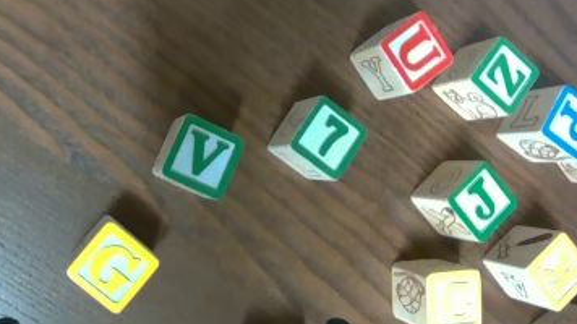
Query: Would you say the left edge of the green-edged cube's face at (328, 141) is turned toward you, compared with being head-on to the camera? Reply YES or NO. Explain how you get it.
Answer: Normal (right, down, forward): x=0.36, y=0.00, z=-0.93
Result: YES
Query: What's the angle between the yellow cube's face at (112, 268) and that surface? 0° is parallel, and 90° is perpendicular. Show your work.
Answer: Normal (right, down, forward): x=0.39, y=-0.01, z=-0.92
Other normal: x=0.36, y=0.00, z=-0.93
Result: 2 degrees
